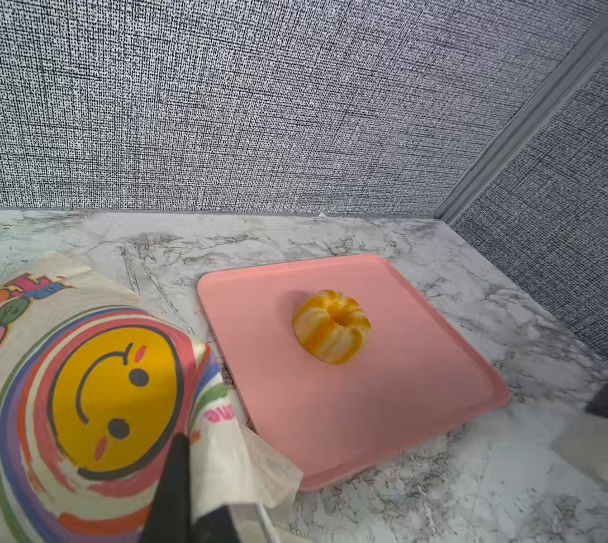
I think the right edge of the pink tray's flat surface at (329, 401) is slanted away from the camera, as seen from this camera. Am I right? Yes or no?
Yes
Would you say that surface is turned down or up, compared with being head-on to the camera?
Up
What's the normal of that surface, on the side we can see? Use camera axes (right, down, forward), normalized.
x=0.42, y=-0.69, z=-0.59
